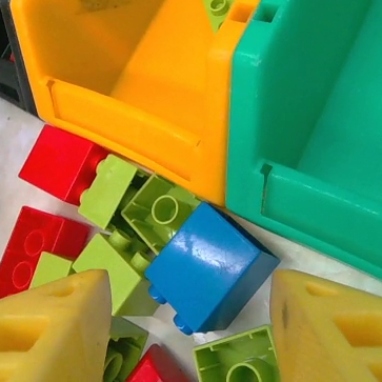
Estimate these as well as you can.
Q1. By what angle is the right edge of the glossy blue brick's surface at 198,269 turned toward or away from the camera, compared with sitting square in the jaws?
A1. 23 degrees toward the camera

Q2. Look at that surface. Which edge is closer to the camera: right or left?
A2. the right edge

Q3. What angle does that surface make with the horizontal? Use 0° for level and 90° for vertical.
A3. 3 degrees

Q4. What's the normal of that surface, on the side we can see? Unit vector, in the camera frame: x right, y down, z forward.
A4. [-0.39, -0.22, -0.90]

